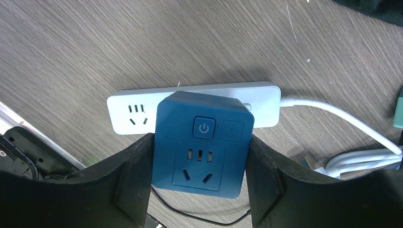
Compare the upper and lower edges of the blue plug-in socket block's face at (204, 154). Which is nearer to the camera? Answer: The upper edge.
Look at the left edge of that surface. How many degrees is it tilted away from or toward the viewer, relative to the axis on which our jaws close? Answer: 3° away from the viewer.
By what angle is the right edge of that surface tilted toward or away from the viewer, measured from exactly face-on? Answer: 2° toward the viewer.
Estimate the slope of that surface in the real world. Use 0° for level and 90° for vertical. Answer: 9°.
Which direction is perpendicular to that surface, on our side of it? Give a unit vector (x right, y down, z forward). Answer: x=-0.05, y=0.21, z=-0.98
